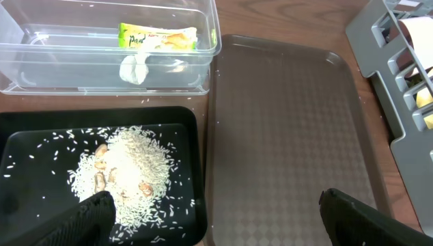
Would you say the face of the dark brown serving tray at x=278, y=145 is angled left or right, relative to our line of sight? Right
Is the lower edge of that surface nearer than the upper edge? Yes
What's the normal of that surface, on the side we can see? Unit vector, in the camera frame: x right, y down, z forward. [0.18, -0.43, -0.89]
